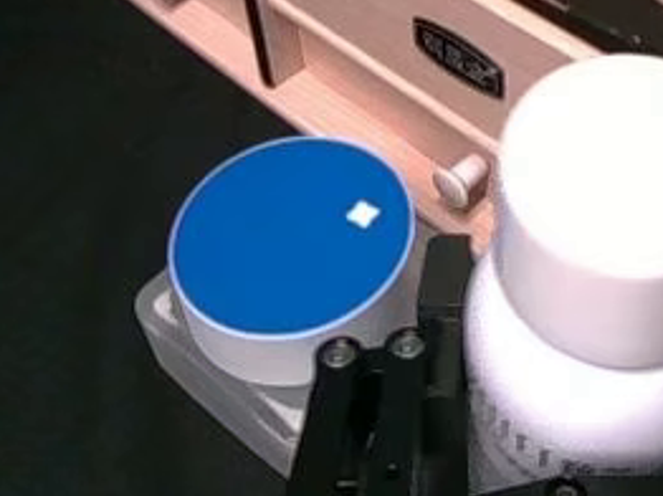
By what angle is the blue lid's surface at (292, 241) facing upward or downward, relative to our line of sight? 37 degrees upward
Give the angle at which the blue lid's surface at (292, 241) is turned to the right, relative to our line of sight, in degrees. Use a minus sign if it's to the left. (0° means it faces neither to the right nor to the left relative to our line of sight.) -13
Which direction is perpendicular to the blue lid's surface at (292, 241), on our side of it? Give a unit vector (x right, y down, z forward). x=-0.15, y=-0.59, z=-0.79
